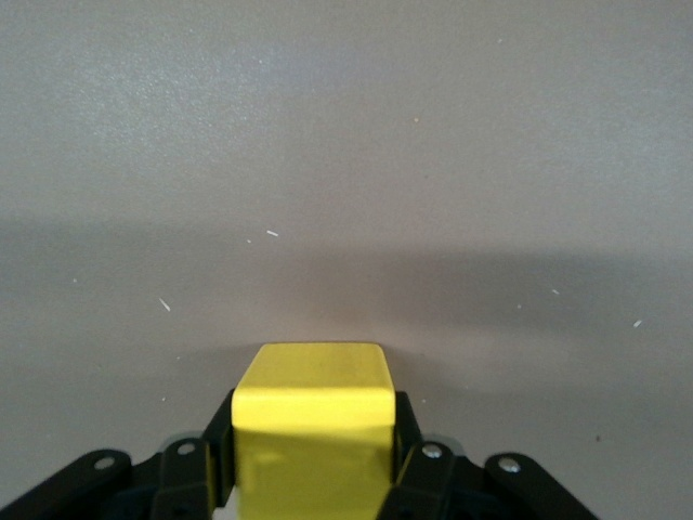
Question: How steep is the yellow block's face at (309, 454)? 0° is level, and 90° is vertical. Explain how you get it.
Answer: Normal (right, down, forward): [0.04, 0.04, -1.00]
Up: [-0.03, 0.18, -0.98]
Result: 9°

